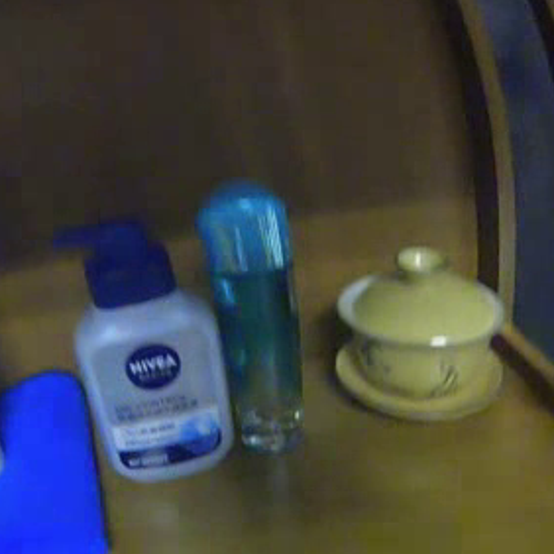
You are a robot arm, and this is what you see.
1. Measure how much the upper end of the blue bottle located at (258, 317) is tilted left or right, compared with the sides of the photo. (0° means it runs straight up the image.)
Left by 7°
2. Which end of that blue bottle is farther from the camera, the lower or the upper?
Lower
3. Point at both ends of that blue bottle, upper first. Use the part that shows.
(237, 183) and (269, 453)
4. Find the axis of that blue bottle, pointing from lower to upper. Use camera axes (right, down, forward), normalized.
(-0.08, -0.93, -0.35)
